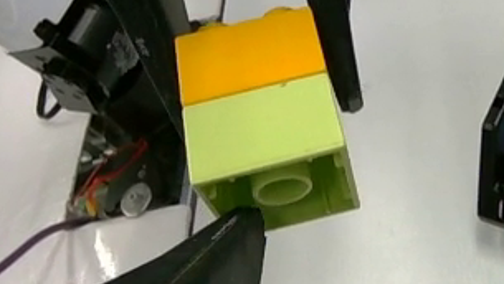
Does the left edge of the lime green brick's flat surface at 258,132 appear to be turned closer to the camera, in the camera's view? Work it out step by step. Normal (right, down, forward): x=-0.22, y=-0.47, z=-0.85
Result: No.
